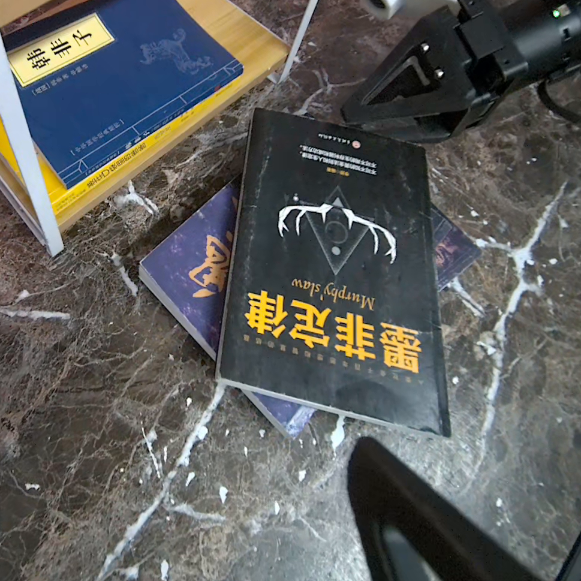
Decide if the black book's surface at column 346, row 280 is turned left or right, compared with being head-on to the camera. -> right
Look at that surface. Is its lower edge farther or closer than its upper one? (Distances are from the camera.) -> closer
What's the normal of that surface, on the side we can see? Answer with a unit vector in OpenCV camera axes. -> x=0.35, y=-0.31, z=-0.88
